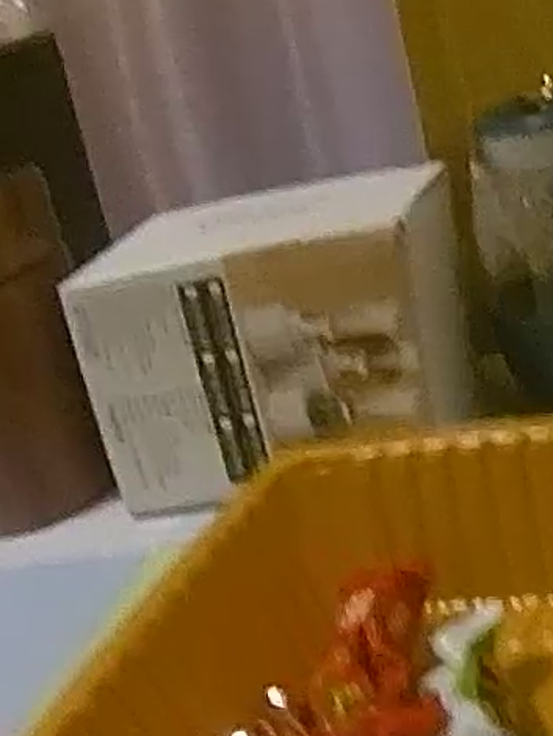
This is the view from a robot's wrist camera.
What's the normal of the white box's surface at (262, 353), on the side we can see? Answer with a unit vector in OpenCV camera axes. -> [-0.31, 0.34, -0.89]
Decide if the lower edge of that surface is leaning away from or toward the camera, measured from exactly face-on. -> away from the camera
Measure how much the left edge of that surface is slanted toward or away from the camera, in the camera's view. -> 20° away from the camera
